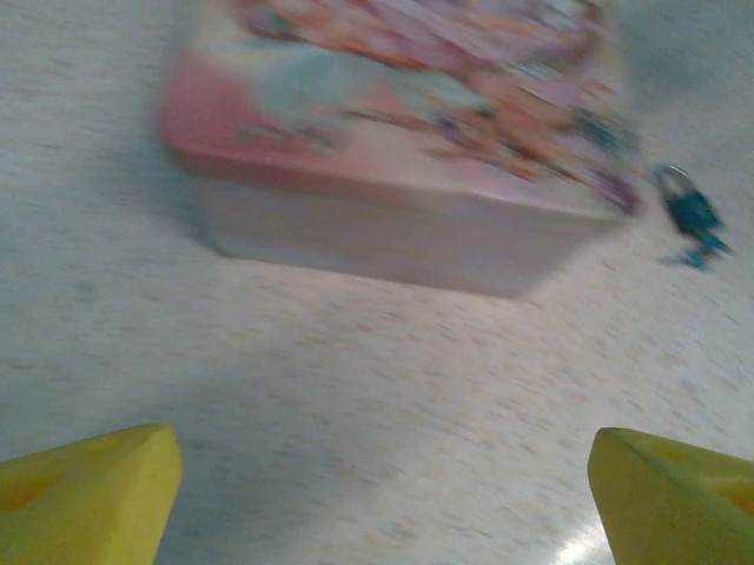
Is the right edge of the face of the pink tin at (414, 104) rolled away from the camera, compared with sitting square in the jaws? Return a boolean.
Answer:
True
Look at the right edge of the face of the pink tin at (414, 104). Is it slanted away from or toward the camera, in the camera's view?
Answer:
Away.
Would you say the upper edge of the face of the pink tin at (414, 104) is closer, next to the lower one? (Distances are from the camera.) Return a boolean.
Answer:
False
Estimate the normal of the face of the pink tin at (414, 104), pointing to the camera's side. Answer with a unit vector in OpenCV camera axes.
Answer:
x=0.14, y=-0.40, z=-0.91
